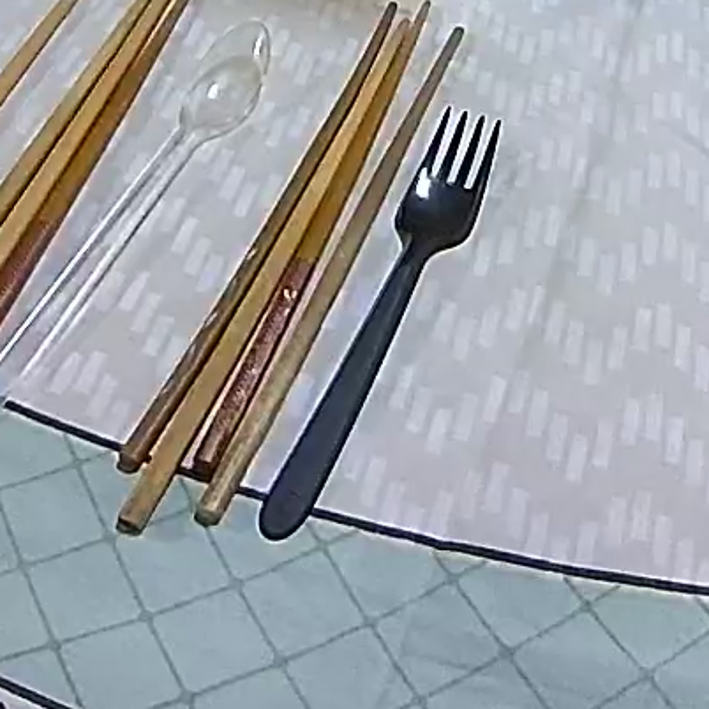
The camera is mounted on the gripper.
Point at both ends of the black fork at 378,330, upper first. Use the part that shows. 481,116 and 269,537
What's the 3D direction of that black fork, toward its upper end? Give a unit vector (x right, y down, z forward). (0.39, -0.79, 0.47)
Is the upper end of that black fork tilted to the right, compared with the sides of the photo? Yep
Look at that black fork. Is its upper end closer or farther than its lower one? Farther
